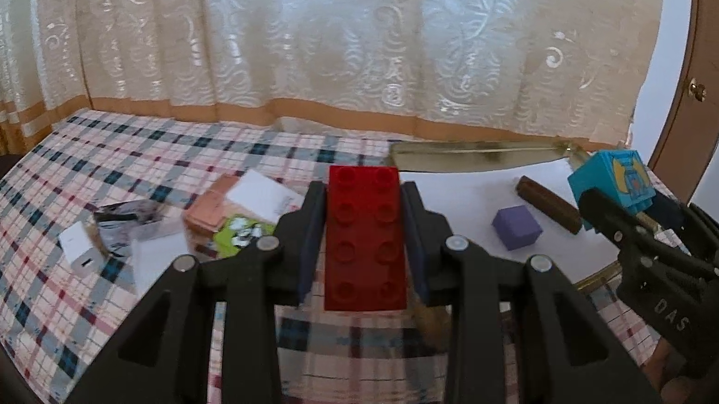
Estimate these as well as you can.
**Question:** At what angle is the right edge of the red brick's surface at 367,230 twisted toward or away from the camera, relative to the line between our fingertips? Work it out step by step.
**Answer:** Normal (right, down, forward): x=0.03, y=-0.38, z=-0.92
Line between the fingertips: x=1.00, y=0.00, z=0.00
Result: 1 degree away

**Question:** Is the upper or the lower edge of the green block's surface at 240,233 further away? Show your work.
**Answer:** Normal (right, down, forward): x=0.08, y=-0.71, z=-0.70
Result: upper

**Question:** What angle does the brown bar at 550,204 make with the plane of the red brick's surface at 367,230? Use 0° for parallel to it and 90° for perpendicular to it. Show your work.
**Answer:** Ends: left 518,181; right 582,227
Axis, right to left (right, down, forward): x=-0.54, y=-0.63, z=0.55
Other normal: x=0.03, y=-0.38, z=-0.92
Result: 16 degrees

